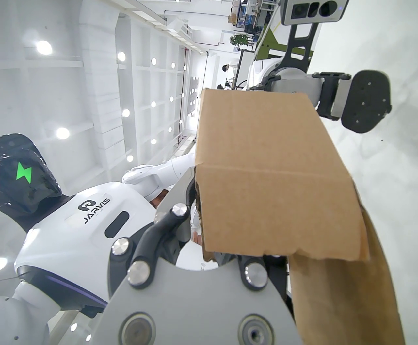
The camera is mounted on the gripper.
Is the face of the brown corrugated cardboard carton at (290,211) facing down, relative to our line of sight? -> No.
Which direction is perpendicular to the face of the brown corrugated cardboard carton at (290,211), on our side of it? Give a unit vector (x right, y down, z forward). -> [0.01, -0.37, -0.93]
